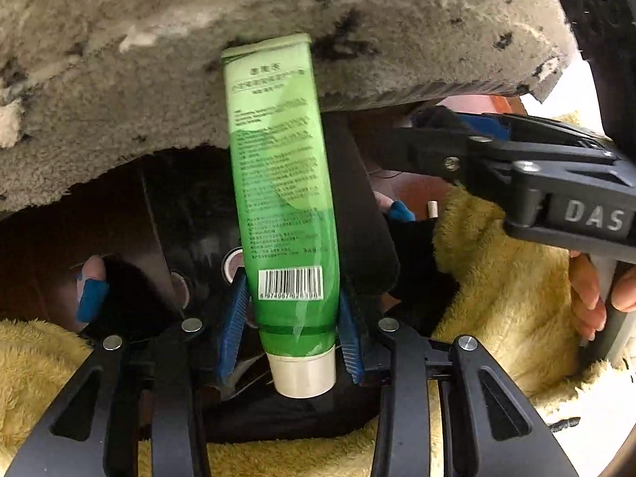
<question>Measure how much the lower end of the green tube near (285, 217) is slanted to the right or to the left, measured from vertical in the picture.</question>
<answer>right by 6 degrees</answer>
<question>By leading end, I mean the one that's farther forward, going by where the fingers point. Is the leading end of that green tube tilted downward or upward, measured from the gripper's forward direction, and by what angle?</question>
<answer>up by 71 degrees</answer>
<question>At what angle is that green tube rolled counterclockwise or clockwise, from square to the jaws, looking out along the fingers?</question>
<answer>CCW by 7 degrees</answer>
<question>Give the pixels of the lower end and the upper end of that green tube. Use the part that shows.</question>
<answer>(306, 397) and (267, 36)</answer>
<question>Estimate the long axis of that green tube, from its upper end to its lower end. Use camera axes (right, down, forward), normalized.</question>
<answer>[0.11, 0.99, 0.07]</answer>
